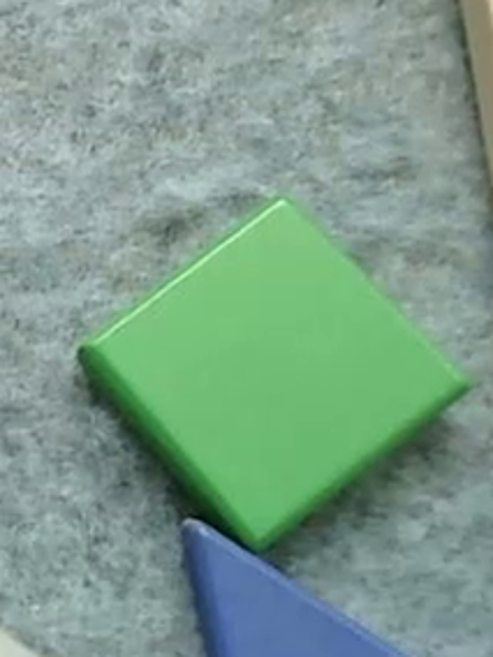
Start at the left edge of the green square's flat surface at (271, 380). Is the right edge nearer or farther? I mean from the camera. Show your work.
Normal (right, down, forward): x=0.20, y=-0.29, z=-0.94
Result: farther
